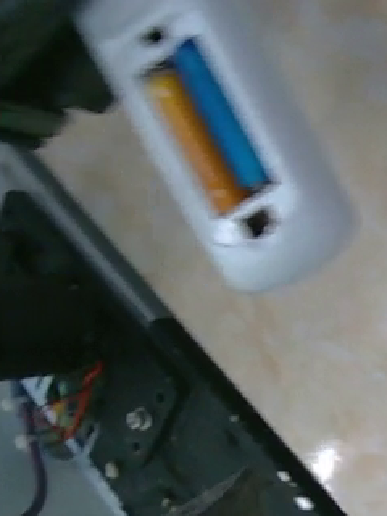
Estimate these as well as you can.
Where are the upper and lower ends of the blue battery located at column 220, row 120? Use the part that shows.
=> column 178, row 45 and column 259, row 189
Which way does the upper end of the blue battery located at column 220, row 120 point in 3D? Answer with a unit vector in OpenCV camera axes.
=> (-0.47, -0.86, 0.18)
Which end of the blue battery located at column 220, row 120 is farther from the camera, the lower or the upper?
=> Upper.
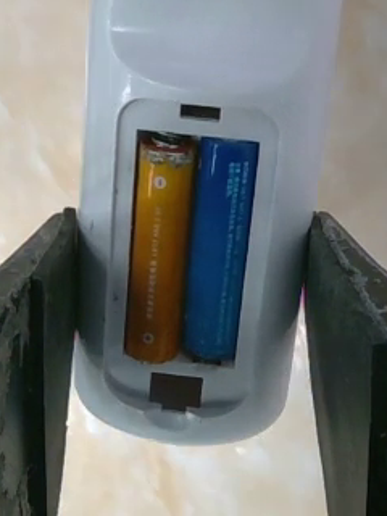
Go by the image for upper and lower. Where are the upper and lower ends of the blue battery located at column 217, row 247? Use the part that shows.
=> column 230, row 139 and column 203, row 359
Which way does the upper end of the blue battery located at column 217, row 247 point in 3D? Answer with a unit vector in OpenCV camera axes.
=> (0.10, -0.91, -0.41)
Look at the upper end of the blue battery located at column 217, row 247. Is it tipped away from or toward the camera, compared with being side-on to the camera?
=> Toward.
